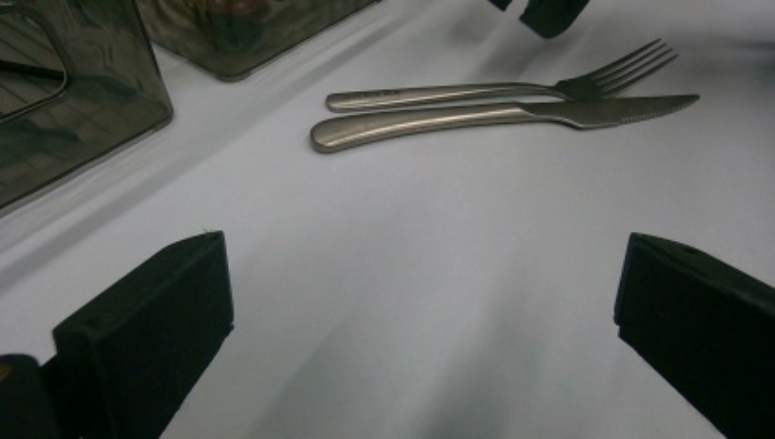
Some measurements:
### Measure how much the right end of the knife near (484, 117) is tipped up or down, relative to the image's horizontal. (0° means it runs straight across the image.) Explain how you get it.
Ends: right (698, 104); left (310, 128)
Result: 4° up.

